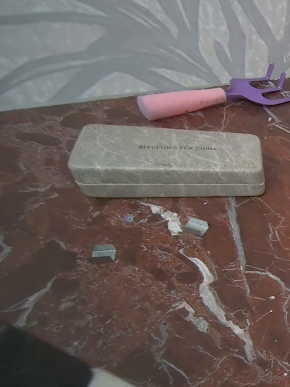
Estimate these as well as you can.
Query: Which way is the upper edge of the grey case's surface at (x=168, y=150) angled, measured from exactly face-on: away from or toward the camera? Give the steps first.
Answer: Normal (right, down, forward): x=-0.25, y=-0.73, z=-0.64
Result: away
